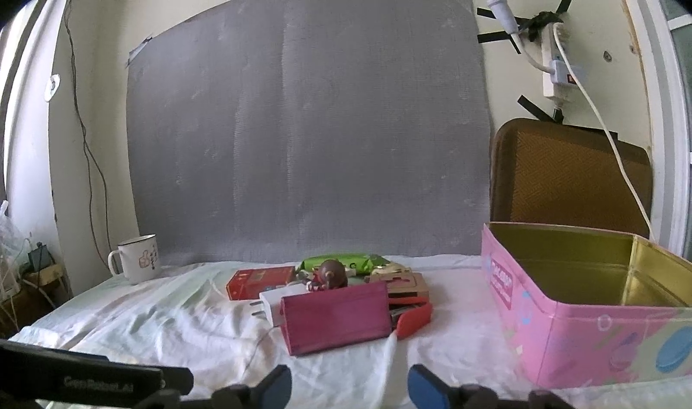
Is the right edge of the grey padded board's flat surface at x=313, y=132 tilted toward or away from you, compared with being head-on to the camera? toward me
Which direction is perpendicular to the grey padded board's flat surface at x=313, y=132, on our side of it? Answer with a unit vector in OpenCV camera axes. (-0.20, 0.11, -0.97)
